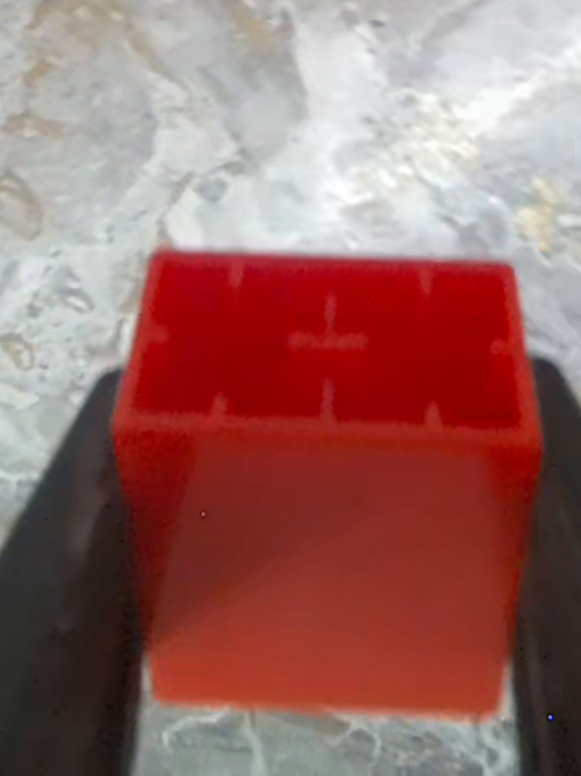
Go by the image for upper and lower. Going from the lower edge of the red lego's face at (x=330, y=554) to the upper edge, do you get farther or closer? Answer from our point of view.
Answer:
closer
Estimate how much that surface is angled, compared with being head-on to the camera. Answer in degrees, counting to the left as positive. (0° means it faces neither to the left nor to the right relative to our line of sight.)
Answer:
5
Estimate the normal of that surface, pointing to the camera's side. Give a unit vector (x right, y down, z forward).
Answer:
x=-0.07, y=0.78, z=-0.62
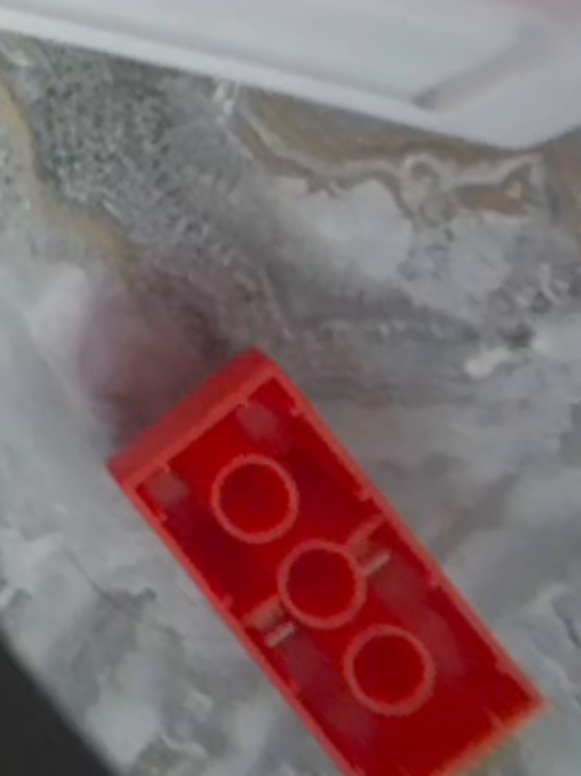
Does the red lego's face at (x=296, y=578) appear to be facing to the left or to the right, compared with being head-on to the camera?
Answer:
right
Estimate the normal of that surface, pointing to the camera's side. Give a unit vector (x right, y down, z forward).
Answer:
x=0.47, y=0.37, z=-0.80
